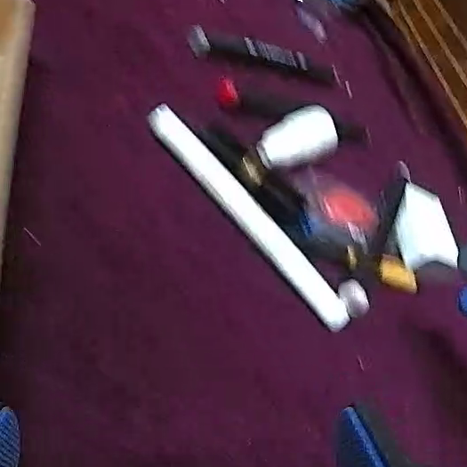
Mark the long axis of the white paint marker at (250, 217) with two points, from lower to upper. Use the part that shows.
(345, 325) and (152, 111)
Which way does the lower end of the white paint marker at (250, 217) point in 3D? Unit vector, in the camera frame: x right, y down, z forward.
(0.67, 0.74, 0.01)
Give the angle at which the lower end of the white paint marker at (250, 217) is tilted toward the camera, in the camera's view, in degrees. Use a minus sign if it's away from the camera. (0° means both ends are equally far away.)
-1
